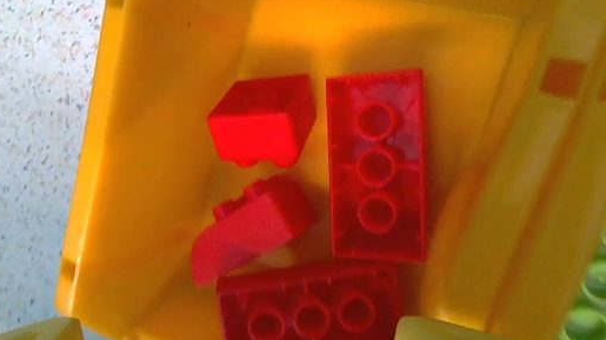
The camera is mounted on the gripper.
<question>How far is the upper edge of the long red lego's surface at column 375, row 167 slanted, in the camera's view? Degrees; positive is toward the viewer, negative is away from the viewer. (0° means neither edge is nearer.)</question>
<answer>5</answer>
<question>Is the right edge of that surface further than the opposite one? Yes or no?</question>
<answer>No</answer>
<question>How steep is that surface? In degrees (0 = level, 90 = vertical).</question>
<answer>1 degree</answer>
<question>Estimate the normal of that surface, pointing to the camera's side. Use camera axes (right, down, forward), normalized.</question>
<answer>[-0.29, 0.09, -0.95]</answer>
